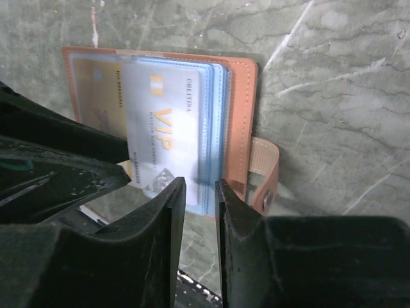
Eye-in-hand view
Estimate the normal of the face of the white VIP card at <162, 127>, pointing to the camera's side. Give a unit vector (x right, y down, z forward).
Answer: x=-0.50, y=0.32, z=-0.81
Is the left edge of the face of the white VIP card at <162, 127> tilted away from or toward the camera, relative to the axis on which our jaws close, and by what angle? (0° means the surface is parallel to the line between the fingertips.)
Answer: 29 deg away
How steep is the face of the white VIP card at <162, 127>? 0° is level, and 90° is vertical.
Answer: 2 deg
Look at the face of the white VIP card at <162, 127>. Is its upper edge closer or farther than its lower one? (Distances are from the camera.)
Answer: closer
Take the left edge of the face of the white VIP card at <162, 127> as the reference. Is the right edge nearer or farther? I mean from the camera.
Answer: nearer
